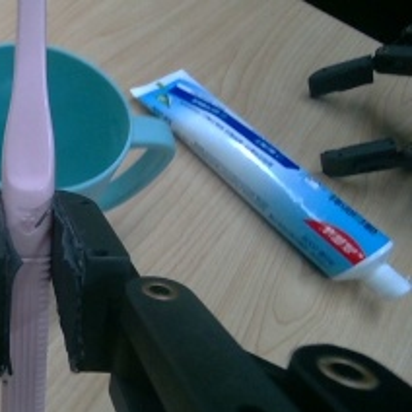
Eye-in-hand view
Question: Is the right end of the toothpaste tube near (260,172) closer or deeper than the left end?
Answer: Closer.

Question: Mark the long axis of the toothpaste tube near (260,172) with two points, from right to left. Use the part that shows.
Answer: (401,295) and (147,73)

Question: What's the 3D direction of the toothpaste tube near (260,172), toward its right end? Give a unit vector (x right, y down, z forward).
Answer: (0.66, 0.72, -0.20)

